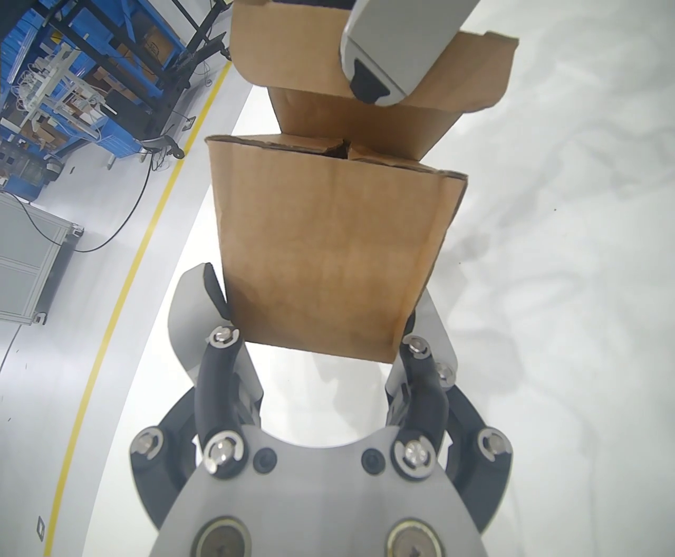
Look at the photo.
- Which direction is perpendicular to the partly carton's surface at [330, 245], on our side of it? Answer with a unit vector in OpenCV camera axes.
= [-0.05, 0.49, -0.87]
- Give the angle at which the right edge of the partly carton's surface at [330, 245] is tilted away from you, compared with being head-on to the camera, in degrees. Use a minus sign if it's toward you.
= -4
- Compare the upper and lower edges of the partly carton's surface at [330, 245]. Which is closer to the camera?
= upper
